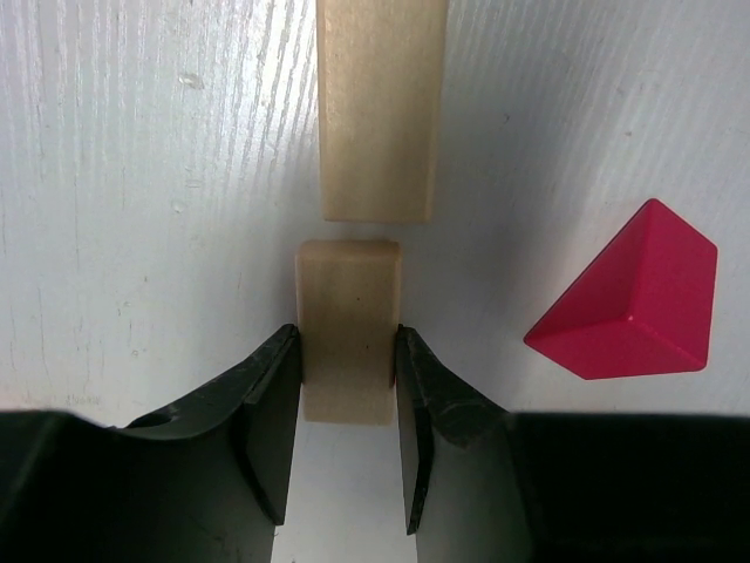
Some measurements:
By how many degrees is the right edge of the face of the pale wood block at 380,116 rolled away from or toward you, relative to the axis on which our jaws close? 0°
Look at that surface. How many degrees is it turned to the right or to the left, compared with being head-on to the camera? right by 1°
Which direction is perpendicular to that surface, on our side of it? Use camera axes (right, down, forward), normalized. (0.01, 0.40, -0.91)
